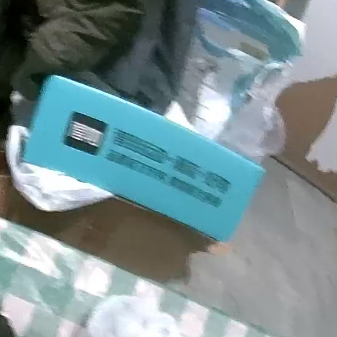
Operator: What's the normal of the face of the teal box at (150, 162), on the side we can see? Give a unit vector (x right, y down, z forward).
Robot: (0.15, 0.32, -0.93)
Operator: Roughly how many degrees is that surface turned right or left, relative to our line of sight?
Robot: 7° right
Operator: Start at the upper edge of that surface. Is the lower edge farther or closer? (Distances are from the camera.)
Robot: farther
